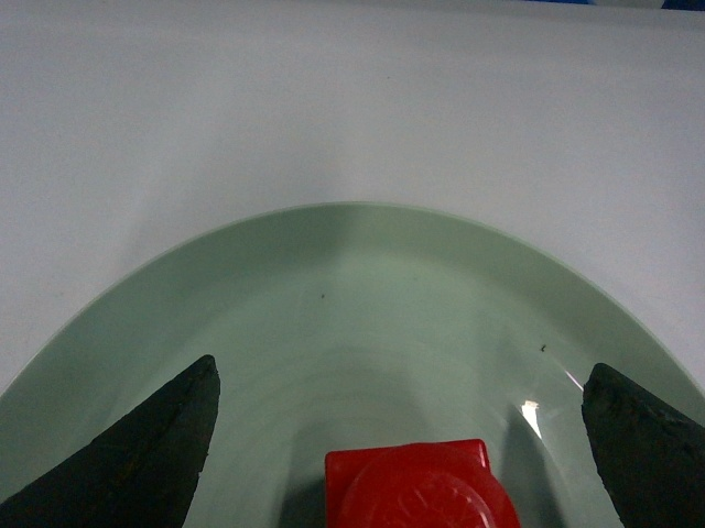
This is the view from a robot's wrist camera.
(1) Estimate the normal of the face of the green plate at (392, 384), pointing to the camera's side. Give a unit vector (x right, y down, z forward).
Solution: x=-0.02, y=-0.51, z=-0.86
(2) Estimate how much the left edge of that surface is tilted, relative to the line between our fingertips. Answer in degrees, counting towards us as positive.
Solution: 0
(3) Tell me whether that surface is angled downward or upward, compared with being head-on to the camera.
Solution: Upward.
